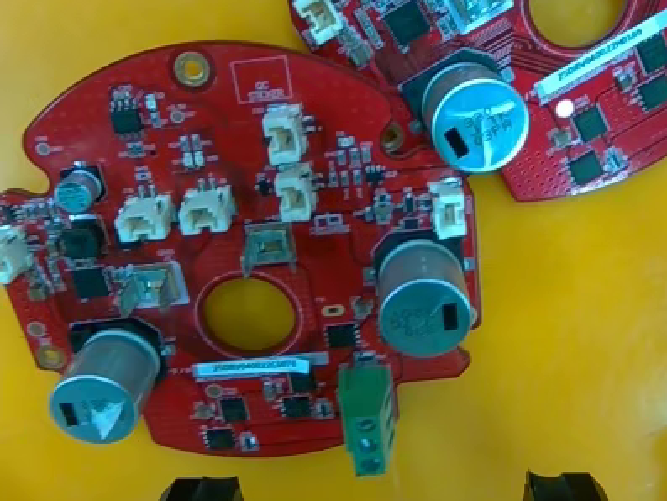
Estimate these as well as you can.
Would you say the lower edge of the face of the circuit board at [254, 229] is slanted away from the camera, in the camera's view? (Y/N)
Y
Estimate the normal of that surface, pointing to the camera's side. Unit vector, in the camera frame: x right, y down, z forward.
[-0.04, 0.49, -0.87]
